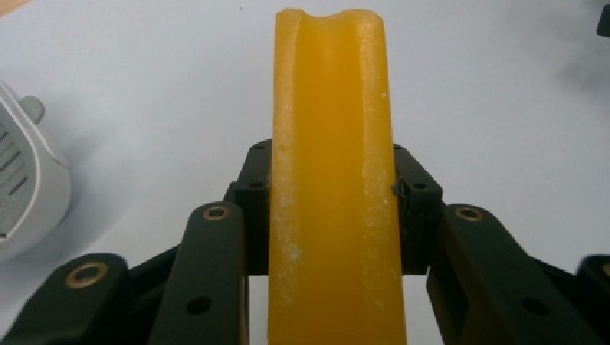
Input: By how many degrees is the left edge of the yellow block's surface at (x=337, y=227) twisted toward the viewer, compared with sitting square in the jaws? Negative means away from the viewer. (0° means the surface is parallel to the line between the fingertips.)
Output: 2
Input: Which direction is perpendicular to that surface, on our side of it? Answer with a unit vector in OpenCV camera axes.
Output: x=0.03, y=-0.29, z=-0.96
